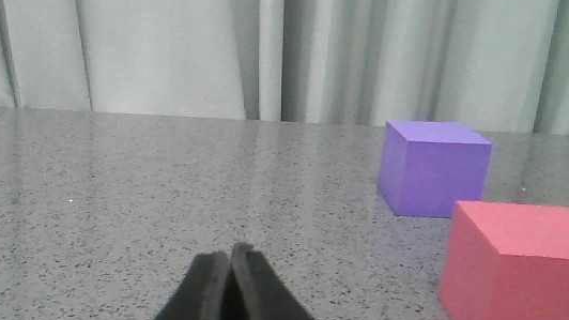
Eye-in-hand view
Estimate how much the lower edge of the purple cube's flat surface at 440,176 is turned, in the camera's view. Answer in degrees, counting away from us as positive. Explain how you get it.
Normal (right, down, forward): (0.03, 0.34, -0.94)
Result: 23

